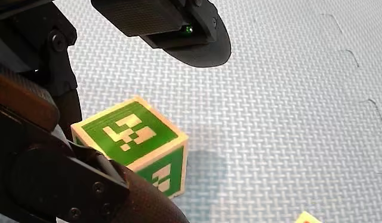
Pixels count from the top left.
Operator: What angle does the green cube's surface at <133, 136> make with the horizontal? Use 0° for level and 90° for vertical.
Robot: 4°.
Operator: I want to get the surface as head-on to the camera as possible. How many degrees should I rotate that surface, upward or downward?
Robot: Turn it down by 50°.
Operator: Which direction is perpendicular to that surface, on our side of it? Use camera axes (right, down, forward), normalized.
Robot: x=0.08, y=-0.81, z=-0.59
